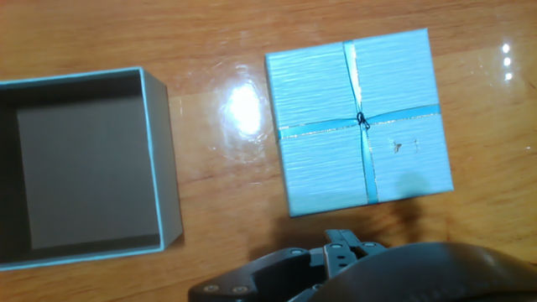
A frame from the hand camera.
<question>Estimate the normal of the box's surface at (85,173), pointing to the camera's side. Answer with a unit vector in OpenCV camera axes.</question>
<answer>(0.03, -0.02, -1.00)</answer>
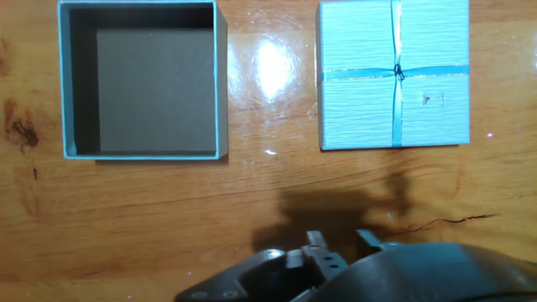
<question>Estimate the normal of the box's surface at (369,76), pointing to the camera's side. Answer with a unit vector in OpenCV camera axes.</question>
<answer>(-0.03, 0.09, -1.00)</answer>
